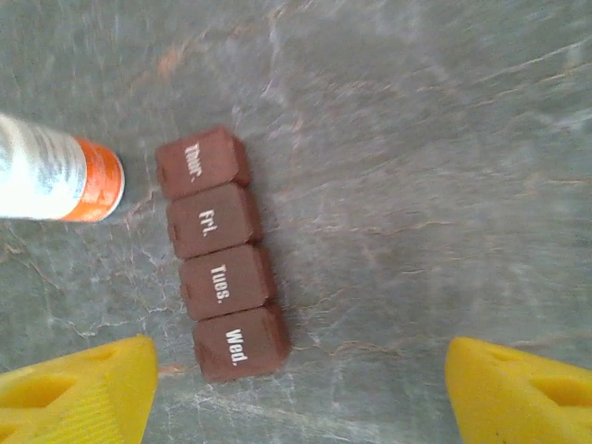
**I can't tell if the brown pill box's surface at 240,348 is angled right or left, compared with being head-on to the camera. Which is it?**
left

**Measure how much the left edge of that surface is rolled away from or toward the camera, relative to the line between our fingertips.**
12 degrees away

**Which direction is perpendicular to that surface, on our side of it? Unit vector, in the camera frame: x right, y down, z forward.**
(-0.21, -0.03, -0.98)

